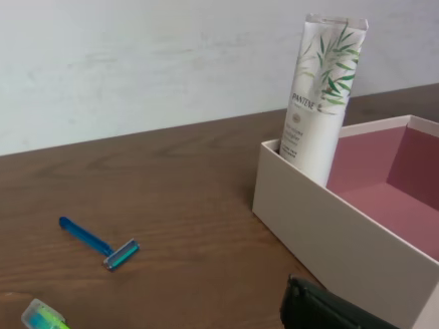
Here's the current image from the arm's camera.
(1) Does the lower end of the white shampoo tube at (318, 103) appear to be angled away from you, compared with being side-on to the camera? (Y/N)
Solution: Y
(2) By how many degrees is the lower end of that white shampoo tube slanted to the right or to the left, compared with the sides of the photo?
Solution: Left by 12°.
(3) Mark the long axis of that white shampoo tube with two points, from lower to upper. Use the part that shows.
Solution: (301, 182) and (337, 13)
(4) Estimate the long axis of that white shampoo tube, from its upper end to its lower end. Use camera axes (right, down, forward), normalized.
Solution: [-0.07, 0.91, 0.41]
